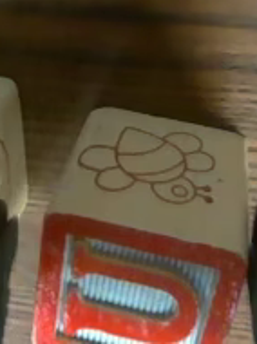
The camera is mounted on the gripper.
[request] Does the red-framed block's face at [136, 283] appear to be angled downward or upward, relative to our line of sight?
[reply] down
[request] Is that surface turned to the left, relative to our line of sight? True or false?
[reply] true
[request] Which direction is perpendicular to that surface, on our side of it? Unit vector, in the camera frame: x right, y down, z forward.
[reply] x=-0.18, y=0.49, z=-0.85
